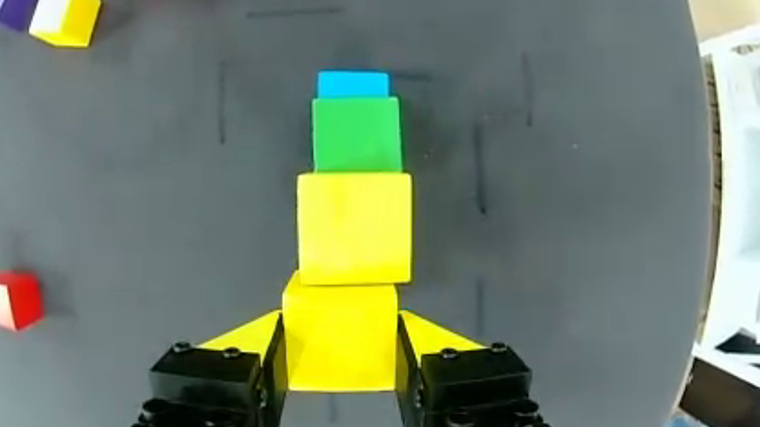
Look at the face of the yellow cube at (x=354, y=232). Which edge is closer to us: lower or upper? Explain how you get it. Normal (right, down, forward): [0.10, 0.12, -0.99]
Result: The upper edge
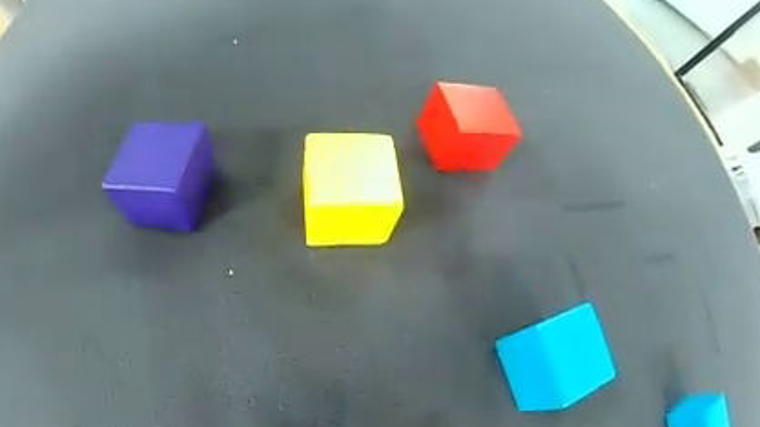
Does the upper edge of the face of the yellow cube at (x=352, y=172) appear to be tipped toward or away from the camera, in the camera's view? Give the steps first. Normal (right, down, forward): [0.20, -0.46, -0.87]
Result: Away from the camera
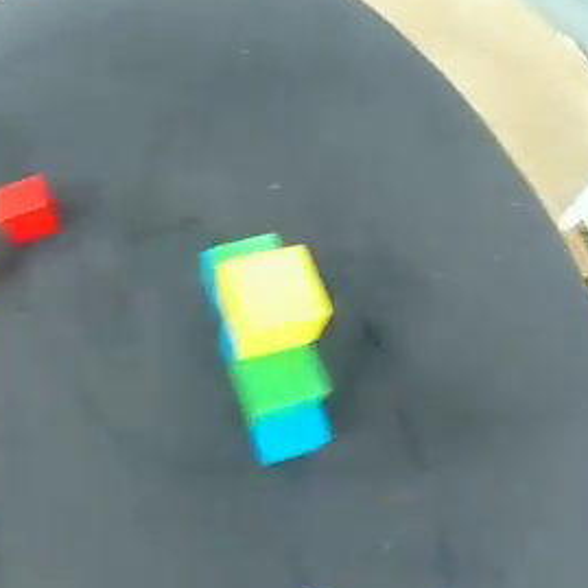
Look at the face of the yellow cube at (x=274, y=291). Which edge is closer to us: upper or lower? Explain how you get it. Normal (right, down, forward): [0.14, -0.45, -0.88]
Result: The lower edge
